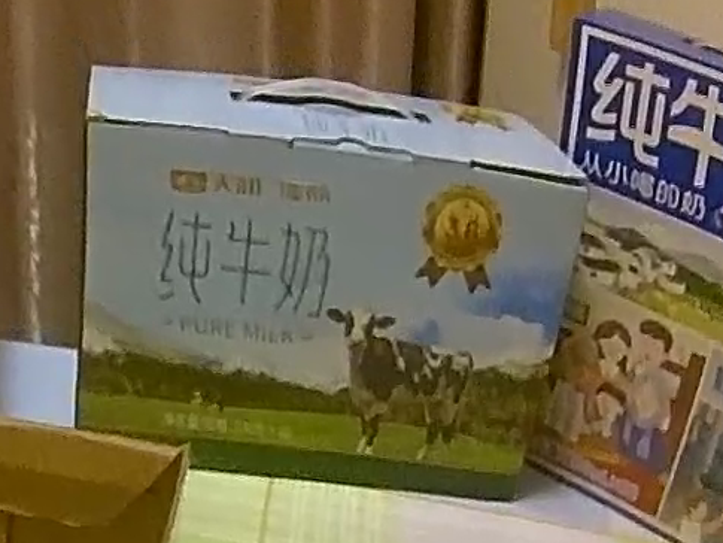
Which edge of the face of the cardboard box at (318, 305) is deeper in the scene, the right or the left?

The right edge.

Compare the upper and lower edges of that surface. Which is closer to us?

The upper edge.

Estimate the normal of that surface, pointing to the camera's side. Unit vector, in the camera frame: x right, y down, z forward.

[0.18, 0.39, -0.90]

